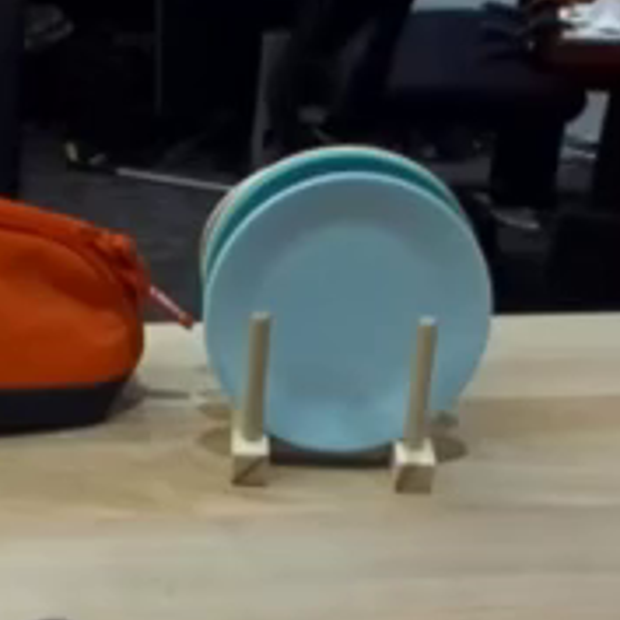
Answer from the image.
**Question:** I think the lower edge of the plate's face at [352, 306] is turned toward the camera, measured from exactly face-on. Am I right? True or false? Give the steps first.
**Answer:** Normal (right, down, forward): x=0.07, y=0.25, z=-0.96
Result: False.

